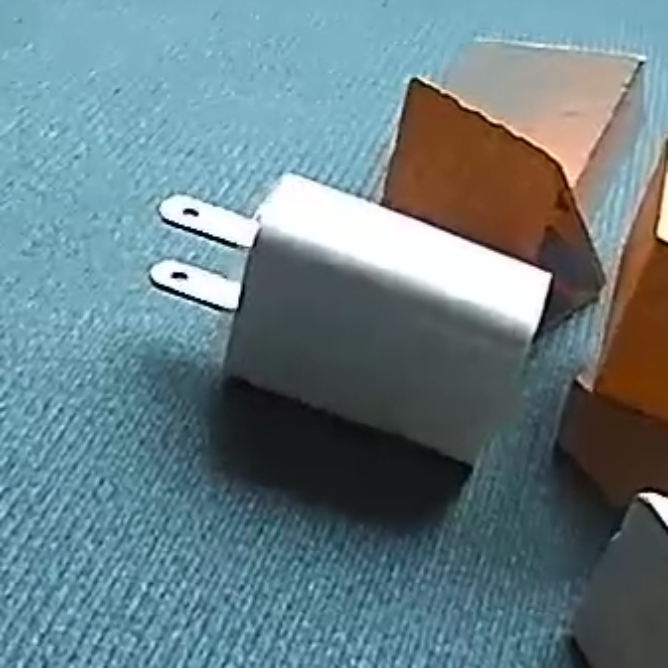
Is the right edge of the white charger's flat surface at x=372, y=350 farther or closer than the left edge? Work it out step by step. Normal (right, down, forward): [-0.25, 0.51, -0.82]
Result: closer
